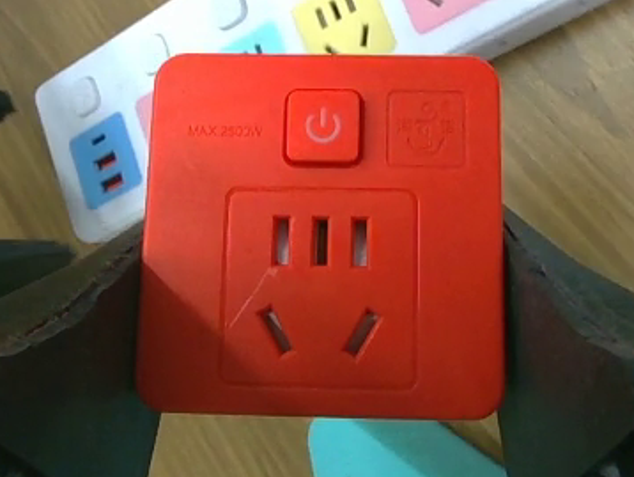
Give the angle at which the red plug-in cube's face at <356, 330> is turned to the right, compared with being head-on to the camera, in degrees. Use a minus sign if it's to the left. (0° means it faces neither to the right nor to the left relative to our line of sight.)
-2
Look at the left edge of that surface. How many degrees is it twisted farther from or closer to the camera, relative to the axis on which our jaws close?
2 deg farther.
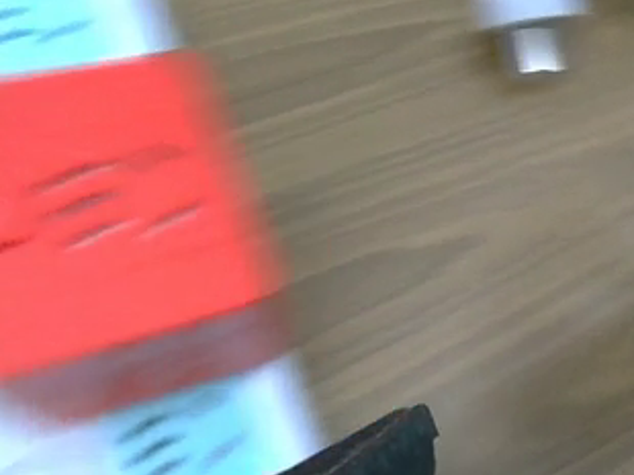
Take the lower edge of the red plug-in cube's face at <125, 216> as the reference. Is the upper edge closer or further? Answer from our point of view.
Further.
